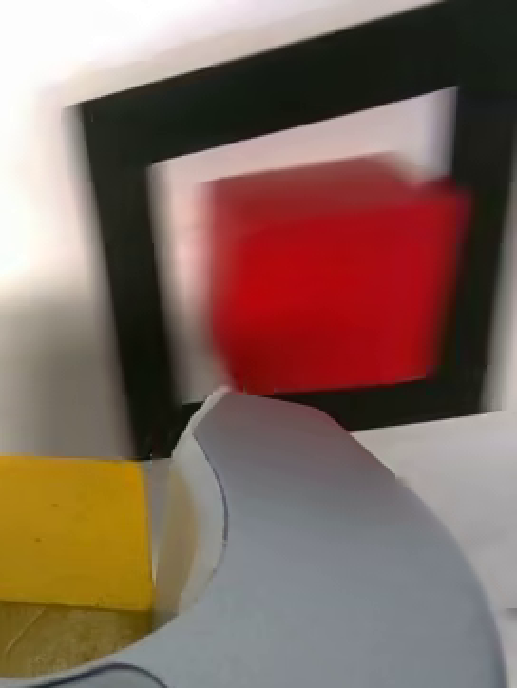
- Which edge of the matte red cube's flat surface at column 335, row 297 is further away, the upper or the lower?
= Lower.
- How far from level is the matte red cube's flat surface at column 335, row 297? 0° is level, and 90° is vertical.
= 4 deg.
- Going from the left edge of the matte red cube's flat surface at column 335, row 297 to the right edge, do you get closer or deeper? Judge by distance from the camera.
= Deeper.
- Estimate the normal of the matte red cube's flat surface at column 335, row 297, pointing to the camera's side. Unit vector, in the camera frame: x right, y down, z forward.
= [0.13, 0.44, -0.89]
